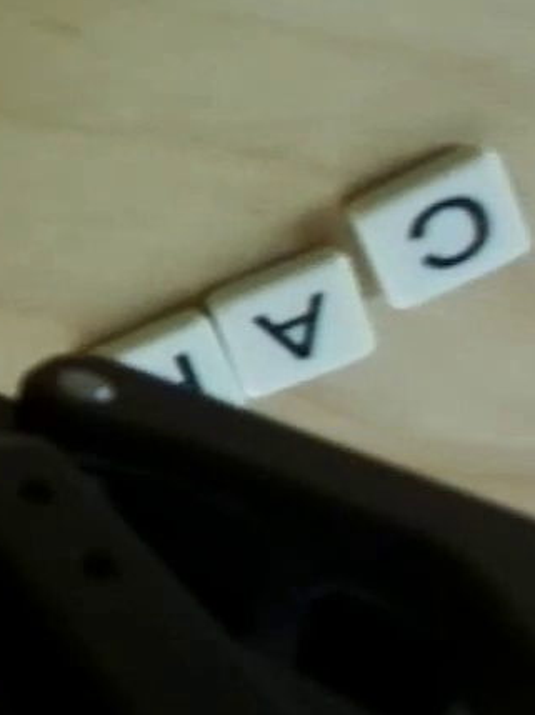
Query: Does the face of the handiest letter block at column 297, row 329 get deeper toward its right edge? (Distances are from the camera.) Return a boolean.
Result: True
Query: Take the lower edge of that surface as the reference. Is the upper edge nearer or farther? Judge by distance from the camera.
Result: Nearer.
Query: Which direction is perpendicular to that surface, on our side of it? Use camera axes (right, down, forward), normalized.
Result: x=0.42, y=0.54, z=-0.73
